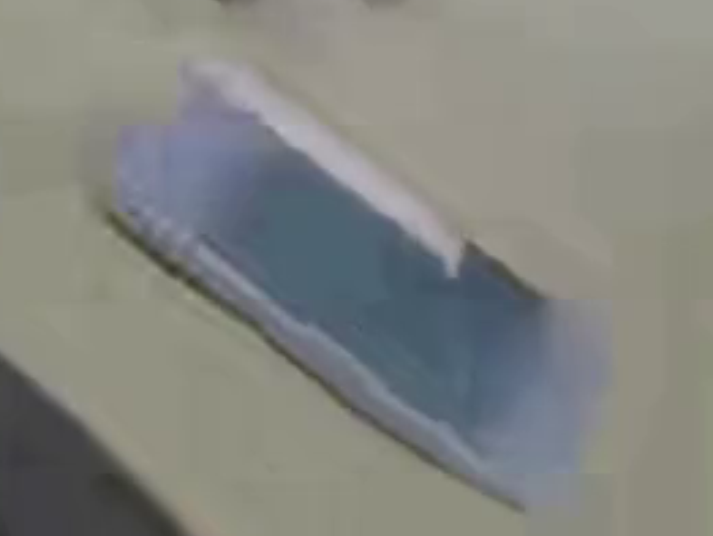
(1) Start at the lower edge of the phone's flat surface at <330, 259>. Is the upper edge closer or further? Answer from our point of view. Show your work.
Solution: Normal (right, down, forward): x=0.49, y=-0.59, z=-0.64
Result: Further
